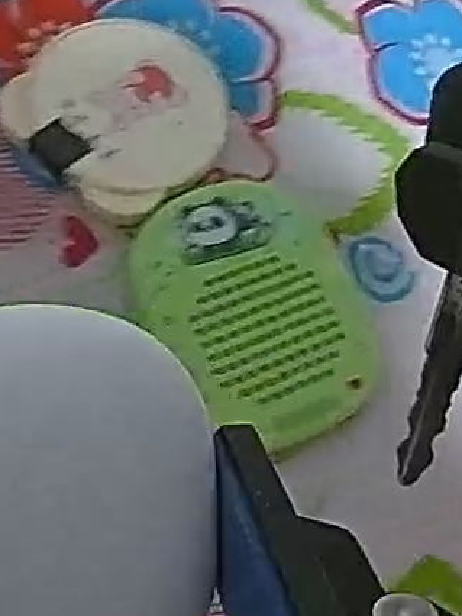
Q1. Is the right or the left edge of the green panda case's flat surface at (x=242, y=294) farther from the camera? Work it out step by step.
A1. Normal (right, down, forward): x=0.26, y=-0.34, z=-0.90
Result: right

